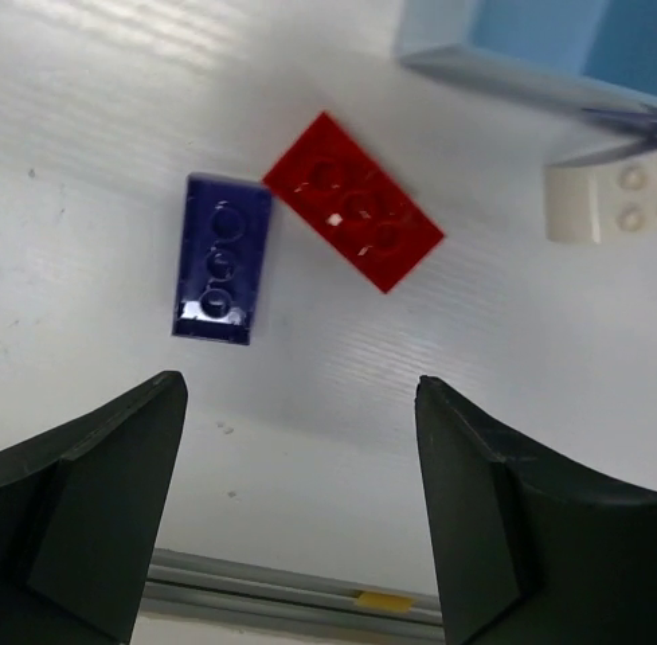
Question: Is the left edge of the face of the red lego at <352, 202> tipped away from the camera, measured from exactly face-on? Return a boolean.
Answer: False

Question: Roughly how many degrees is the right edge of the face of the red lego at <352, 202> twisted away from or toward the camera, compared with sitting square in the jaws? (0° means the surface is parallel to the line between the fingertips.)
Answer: 6° away from the camera.

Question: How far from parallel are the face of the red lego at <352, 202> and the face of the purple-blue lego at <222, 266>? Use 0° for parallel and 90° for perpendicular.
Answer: 4°.

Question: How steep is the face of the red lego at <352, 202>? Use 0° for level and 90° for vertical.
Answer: 0°.

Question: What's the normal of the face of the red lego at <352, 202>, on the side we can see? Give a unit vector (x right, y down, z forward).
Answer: x=0.12, y=0.41, z=-0.91

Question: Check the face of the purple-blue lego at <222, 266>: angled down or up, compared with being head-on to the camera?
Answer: Down.

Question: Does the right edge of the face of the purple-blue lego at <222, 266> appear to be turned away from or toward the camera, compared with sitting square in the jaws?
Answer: Away from the camera.

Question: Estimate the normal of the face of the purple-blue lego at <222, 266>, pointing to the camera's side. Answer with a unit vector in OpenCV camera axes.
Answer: x=0.19, y=0.42, z=-0.89

